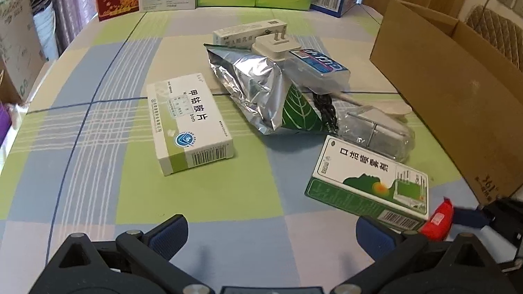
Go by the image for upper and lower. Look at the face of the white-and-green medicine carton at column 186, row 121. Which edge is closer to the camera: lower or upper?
lower
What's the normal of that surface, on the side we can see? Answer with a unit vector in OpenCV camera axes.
(0.09, -0.65, -0.75)
